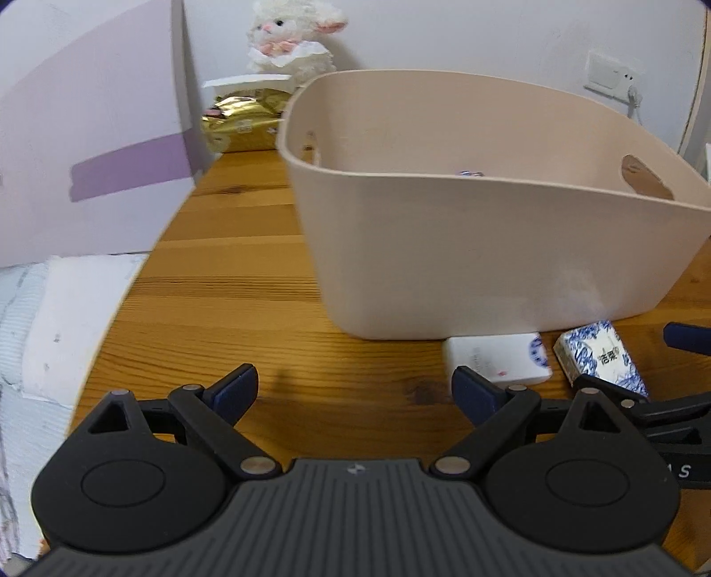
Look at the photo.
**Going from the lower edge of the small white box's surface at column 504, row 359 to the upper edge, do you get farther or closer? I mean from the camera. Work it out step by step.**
Normal (right, down, forward): x=-0.02, y=-0.61, z=-0.79
Result: farther

